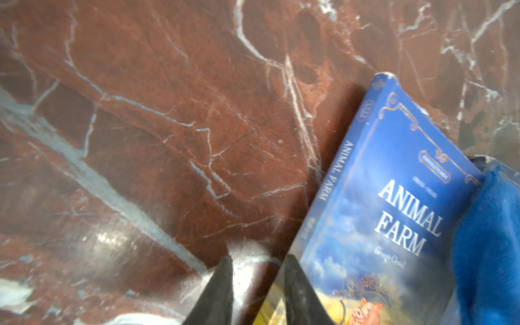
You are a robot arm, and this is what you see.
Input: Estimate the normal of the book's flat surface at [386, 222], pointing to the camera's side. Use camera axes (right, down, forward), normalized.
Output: [0.30, 0.12, -0.94]
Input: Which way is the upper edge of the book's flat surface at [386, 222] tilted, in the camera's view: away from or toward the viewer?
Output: toward
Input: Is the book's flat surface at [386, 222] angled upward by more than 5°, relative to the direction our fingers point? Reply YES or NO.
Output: YES
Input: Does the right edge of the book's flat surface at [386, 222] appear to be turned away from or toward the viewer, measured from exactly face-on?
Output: away
